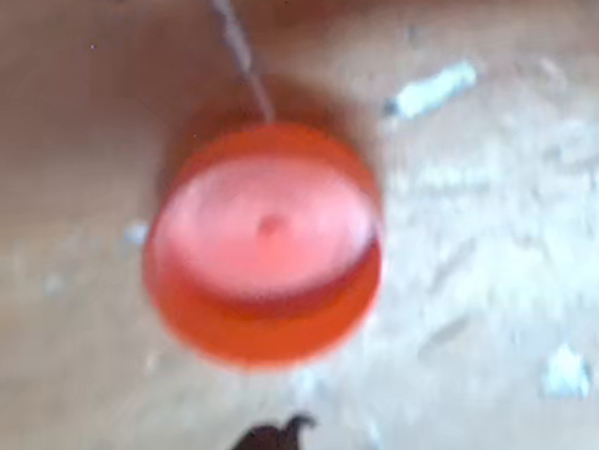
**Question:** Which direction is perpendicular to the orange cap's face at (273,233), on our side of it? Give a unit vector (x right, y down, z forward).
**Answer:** [-0.05, 0.60, -0.80]

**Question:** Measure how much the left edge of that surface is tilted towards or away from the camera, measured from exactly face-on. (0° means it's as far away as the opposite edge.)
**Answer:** Away by 5°

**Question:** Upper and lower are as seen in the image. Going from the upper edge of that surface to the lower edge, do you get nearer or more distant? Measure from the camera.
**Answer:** More distant

